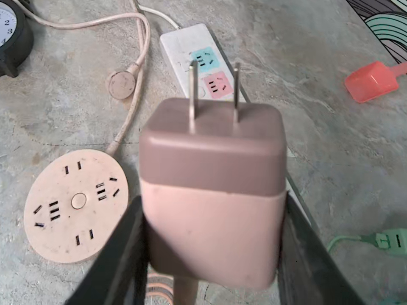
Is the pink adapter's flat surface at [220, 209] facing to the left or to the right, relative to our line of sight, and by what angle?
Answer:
6° left
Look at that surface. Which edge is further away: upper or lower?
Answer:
lower
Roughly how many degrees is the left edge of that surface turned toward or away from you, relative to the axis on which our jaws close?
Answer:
7° away
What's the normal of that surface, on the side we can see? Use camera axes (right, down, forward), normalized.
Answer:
[-0.13, 0.51, -0.85]
